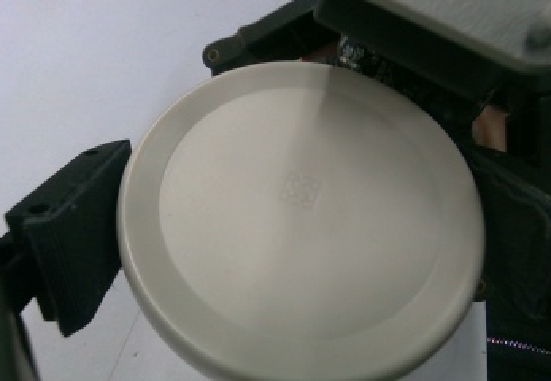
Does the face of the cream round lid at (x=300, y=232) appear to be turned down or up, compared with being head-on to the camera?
up
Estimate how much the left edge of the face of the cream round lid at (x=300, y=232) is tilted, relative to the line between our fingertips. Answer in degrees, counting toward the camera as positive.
1
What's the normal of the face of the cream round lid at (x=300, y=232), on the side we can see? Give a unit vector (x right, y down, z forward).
x=0.03, y=-0.41, z=-0.91
